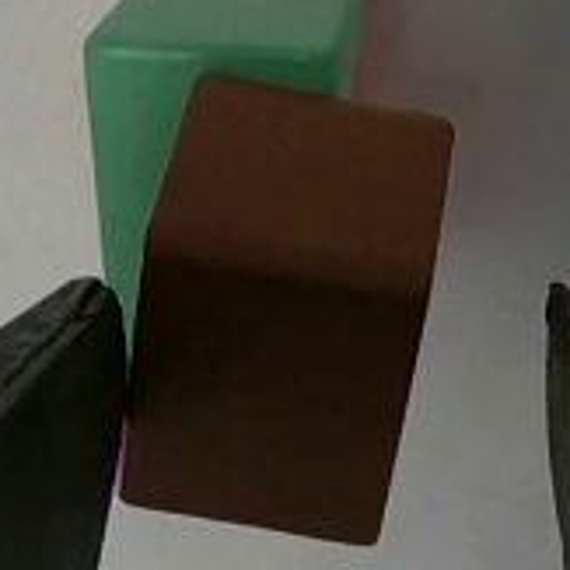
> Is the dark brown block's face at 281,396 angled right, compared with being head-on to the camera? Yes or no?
no
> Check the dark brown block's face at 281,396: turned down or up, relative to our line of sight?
down
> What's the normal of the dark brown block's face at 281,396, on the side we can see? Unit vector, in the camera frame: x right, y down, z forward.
(-0.14, 0.55, -0.83)
